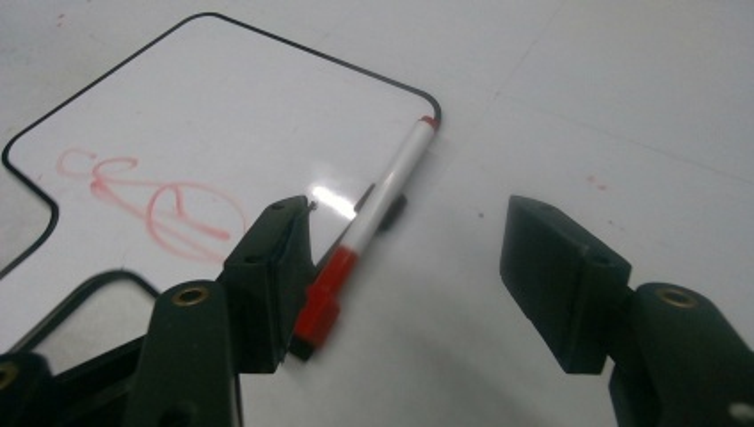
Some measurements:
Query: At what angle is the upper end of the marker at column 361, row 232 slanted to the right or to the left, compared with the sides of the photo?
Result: Right by 31 degrees.
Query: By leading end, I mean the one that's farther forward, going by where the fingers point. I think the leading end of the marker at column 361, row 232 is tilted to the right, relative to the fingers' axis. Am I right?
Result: Yes.
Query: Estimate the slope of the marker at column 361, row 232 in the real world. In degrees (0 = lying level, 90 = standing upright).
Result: 1 degree.
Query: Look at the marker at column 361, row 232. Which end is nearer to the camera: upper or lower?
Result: Lower.
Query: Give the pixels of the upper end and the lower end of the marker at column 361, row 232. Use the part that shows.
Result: column 430, row 117 and column 290, row 352
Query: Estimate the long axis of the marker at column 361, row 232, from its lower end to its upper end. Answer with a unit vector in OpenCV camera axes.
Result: x=0.45, y=-0.76, z=0.46
